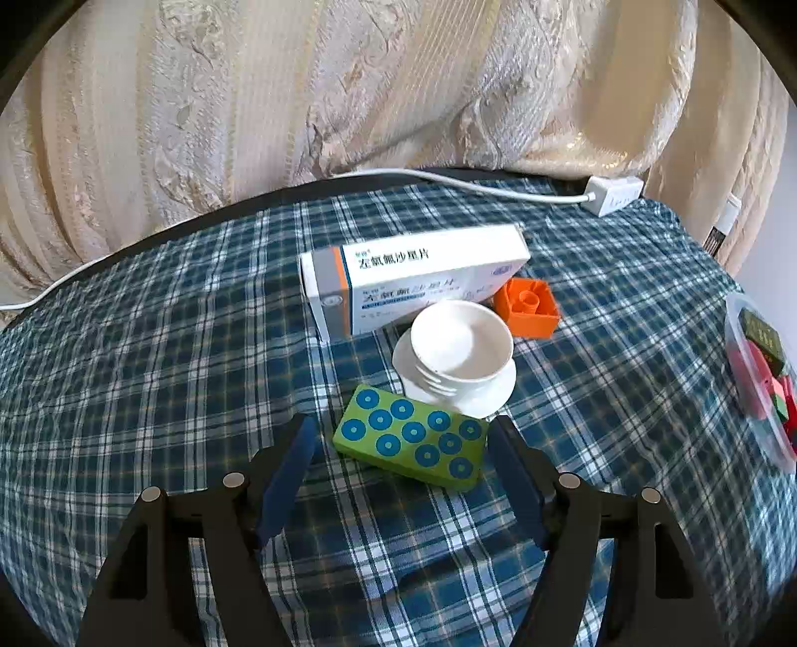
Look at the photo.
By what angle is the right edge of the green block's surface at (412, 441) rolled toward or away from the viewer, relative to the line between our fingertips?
0 deg
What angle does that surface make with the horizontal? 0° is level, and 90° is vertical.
1 deg
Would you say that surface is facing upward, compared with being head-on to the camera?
yes
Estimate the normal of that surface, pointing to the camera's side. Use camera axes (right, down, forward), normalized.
x=0.01, y=-0.65, z=-0.76
